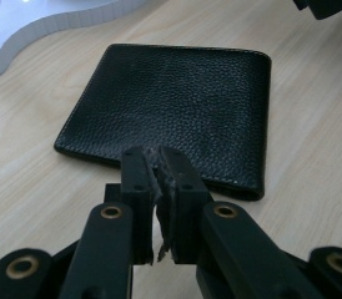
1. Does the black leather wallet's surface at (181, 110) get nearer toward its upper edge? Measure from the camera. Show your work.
Normal (right, down, forward): (0.02, -0.53, -0.85)
Result: No
